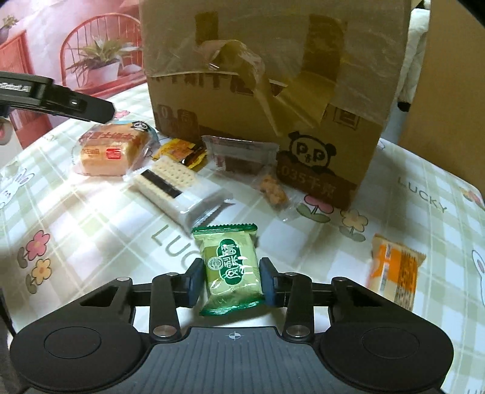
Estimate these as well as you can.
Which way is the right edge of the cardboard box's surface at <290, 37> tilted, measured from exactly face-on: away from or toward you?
Toward
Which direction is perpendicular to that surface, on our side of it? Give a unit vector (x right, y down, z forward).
(-0.56, 0.57, -0.60)
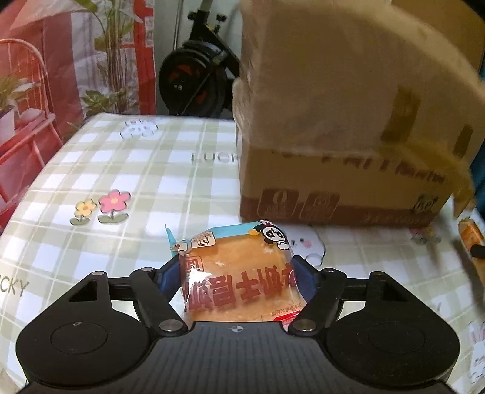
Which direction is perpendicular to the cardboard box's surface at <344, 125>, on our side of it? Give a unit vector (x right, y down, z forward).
(0.00, 0.71, -0.71)
